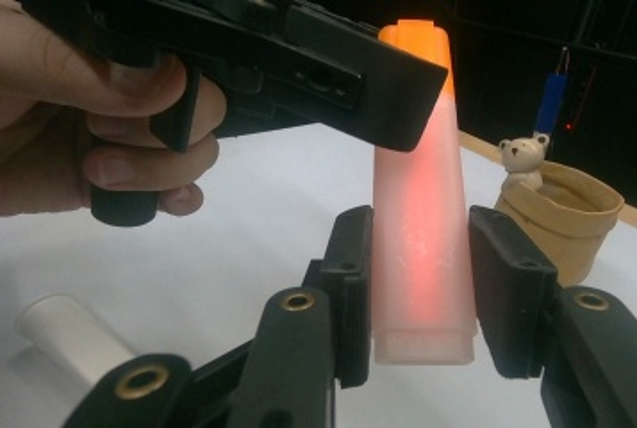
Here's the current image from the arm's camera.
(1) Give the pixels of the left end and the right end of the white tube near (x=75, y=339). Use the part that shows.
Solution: (x=34, y=302) and (x=113, y=375)
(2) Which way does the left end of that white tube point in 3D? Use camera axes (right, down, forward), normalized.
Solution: x=-0.78, y=-0.44, z=0.45
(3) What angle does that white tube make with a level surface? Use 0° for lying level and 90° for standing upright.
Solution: 5 deg
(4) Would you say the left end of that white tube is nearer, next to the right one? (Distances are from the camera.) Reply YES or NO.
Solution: NO
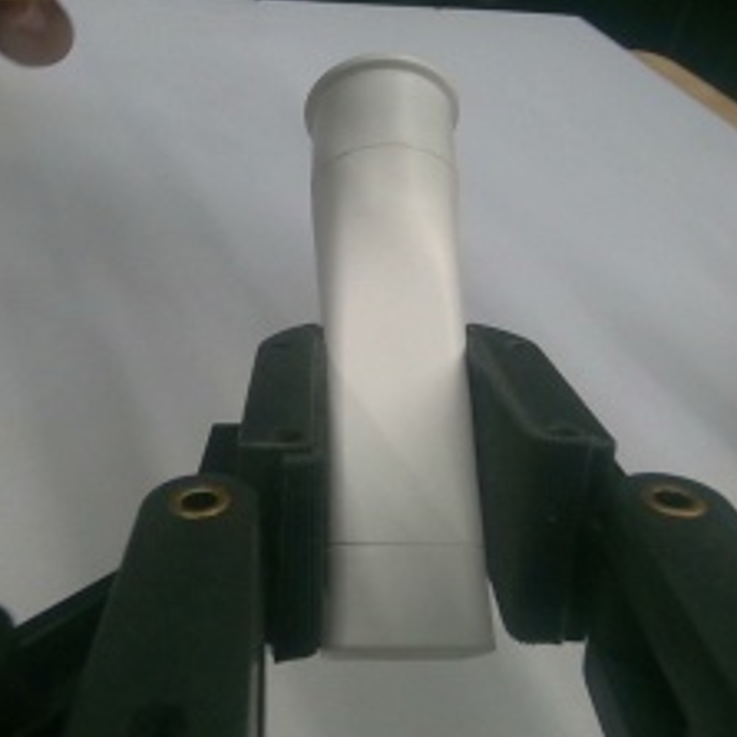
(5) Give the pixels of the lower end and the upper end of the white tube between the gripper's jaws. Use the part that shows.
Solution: (x=421, y=656) and (x=375, y=56)
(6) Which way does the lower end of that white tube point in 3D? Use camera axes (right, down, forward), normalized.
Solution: x=0.05, y=0.91, z=-0.42
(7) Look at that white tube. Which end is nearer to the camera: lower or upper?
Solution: the lower end
